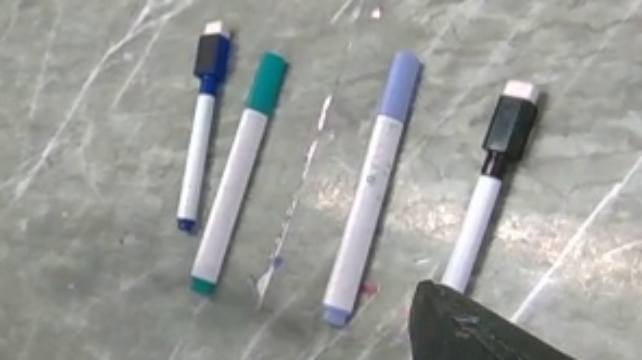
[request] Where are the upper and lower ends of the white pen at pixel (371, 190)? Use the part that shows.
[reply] (410, 52) and (332, 325)
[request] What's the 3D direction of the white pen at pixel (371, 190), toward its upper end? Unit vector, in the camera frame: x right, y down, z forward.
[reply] x=0.27, y=-0.95, z=0.15
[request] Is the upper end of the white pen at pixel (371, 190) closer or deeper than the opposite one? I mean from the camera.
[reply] Deeper
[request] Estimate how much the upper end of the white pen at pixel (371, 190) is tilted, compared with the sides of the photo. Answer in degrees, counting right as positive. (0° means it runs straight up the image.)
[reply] 16
